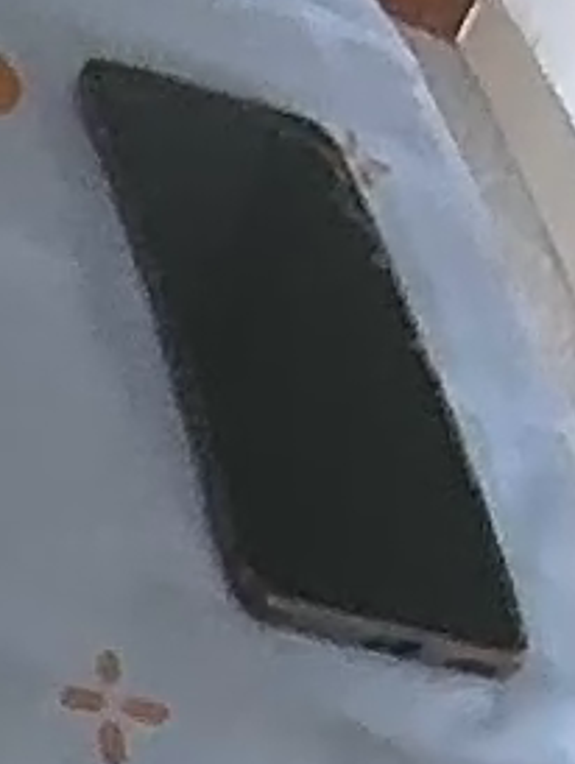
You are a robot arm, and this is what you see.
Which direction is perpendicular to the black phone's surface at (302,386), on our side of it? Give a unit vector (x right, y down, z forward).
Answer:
x=0.47, y=-0.66, z=-0.58
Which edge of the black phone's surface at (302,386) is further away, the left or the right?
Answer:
right
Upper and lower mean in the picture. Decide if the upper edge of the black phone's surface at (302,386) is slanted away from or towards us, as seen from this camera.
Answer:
away
